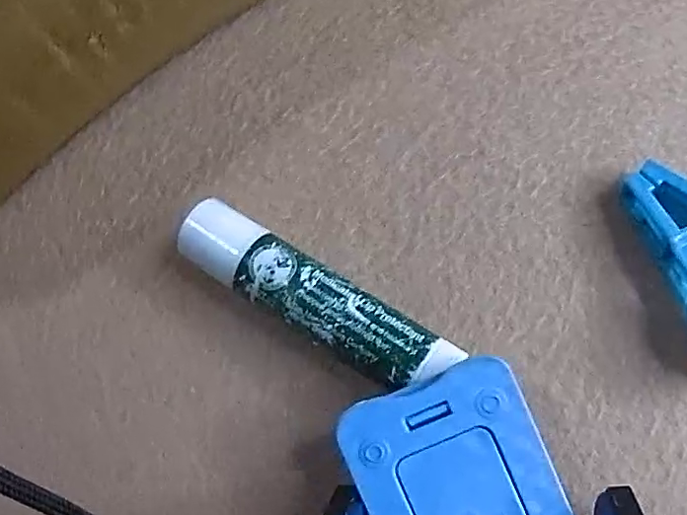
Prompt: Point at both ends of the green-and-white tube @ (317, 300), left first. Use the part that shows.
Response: (187, 215) and (449, 384)

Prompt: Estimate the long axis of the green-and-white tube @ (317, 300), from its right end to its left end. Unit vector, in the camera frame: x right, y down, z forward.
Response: x=-0.81, y=-0.50, z=0.31

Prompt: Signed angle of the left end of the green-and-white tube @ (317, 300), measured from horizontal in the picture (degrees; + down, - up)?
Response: -33

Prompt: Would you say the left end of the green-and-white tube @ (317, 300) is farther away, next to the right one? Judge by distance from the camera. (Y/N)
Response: Y

